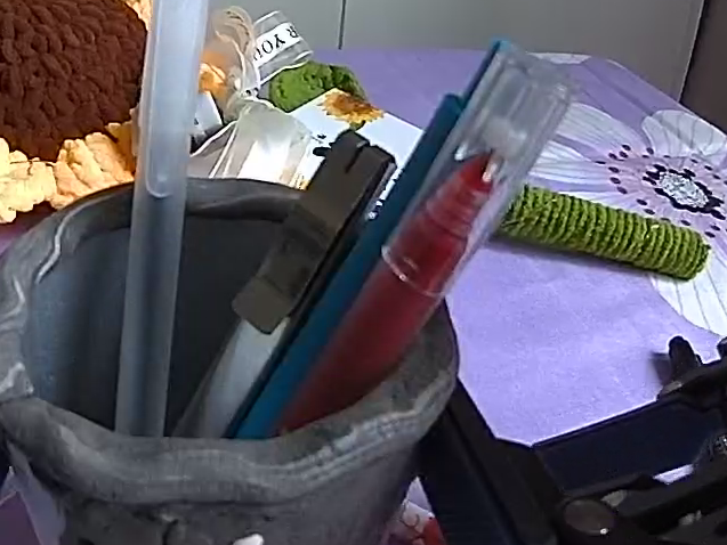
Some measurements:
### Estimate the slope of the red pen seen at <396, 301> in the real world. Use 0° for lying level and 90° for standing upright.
68°

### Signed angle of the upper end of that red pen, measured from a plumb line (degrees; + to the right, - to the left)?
20

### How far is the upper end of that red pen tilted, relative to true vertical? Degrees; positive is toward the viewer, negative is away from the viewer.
-11

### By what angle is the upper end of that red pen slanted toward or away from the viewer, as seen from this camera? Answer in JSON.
{"direction": "toward", "degrees": 27}

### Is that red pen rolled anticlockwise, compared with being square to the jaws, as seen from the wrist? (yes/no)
No

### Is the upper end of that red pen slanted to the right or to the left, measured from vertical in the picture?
Right

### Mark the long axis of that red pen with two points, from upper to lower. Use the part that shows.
<490, 155> and <295, 442>

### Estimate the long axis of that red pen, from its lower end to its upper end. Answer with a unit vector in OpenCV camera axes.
x=0.49, y=-0.76, z=-0.43

